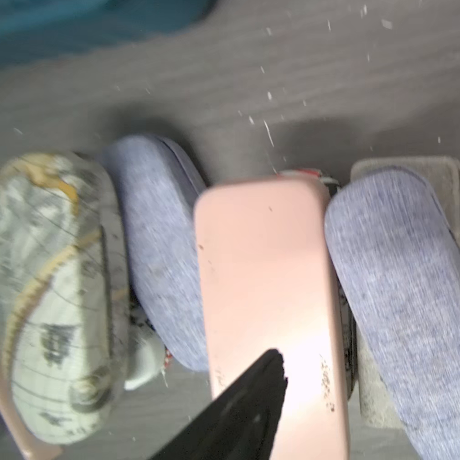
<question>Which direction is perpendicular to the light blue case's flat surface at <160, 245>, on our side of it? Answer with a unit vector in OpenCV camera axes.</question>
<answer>x=-0.50, y=0.15, z=-0.85</answer>
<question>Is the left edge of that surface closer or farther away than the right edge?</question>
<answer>farther away</answer>
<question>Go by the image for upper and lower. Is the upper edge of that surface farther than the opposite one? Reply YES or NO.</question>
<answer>NO</answer>
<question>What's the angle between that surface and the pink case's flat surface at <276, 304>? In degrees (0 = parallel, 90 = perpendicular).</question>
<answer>4 degrees</answer>
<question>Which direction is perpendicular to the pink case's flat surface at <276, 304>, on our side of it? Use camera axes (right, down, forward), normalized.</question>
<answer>x=-0.56, y=0.16, z=-0.81</answer>
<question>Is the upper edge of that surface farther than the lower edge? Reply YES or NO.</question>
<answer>NO</answer>
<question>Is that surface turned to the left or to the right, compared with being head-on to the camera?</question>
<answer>left</answer>
